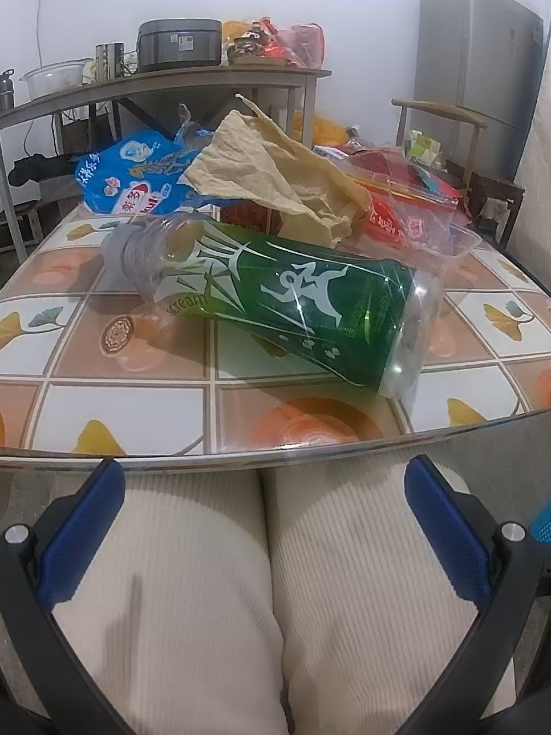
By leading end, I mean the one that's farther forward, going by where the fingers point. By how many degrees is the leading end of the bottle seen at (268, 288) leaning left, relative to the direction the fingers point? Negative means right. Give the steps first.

Ends: left (104, 240); right (428, 349)
Axis, right to left (right, down, forward): (-0.86, -0.38, 0.34)
Fingers: (-0.03, -0.27, 0.96)
Result: 62

